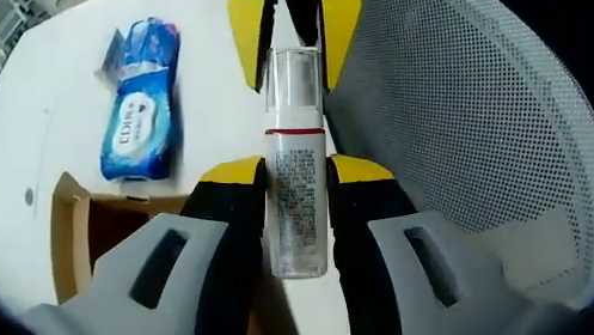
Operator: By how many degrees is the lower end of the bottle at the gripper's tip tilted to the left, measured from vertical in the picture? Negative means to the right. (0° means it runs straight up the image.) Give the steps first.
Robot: Ends: lower (299,278); upper (293,48)
Result: -1
